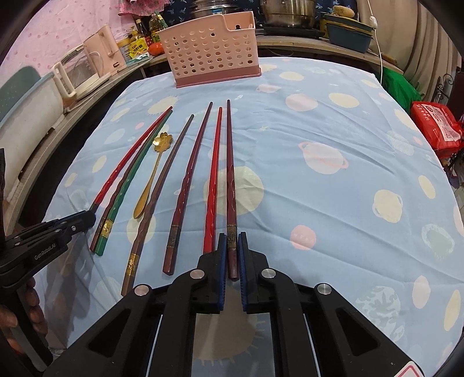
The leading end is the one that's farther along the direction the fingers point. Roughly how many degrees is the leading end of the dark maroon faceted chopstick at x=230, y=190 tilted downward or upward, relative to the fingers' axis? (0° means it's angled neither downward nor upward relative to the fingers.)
41° up
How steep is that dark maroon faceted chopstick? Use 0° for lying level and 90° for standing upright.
1°
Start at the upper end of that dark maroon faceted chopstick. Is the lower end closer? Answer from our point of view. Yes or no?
yes
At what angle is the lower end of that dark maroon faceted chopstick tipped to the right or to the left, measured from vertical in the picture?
1° right
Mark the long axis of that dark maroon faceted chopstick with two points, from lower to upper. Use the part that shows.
x=233, y=280 and x=228, y=99
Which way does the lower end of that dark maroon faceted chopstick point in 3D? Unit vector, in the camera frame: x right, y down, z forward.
(0.02, 0.80, -0.60)
